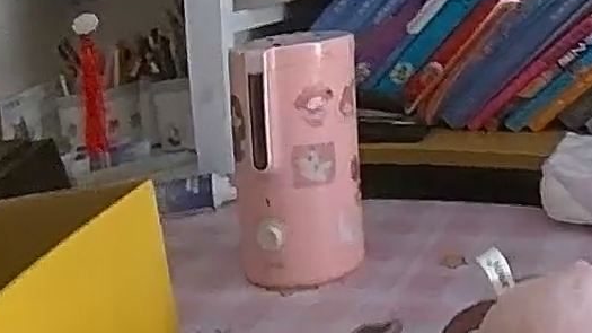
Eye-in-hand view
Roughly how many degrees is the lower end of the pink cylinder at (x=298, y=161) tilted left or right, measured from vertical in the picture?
1 deg right
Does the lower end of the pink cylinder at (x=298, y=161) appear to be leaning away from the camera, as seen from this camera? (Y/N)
Y
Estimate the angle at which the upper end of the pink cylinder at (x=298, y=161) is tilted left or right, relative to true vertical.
3 deg right
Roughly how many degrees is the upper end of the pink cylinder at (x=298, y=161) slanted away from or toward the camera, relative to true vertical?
0 deg
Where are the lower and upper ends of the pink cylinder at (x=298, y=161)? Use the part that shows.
(x=303, y=289) and (x=298, y=35)
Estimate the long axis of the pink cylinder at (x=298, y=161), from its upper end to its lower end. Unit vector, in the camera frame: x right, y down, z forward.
(0.06, 0.97, 0.24)
